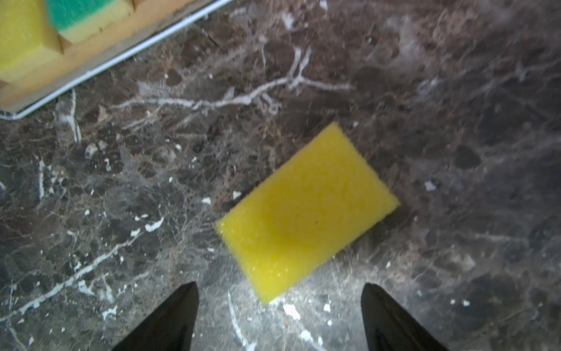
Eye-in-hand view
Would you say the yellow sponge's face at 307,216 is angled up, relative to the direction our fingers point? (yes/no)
yes
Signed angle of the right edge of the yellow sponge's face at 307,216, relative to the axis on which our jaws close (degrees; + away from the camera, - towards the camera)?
-12
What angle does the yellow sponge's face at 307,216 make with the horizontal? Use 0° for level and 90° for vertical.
1°
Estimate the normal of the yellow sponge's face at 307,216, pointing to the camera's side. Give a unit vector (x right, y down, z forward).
(-0.18, -0.06, -0.98)
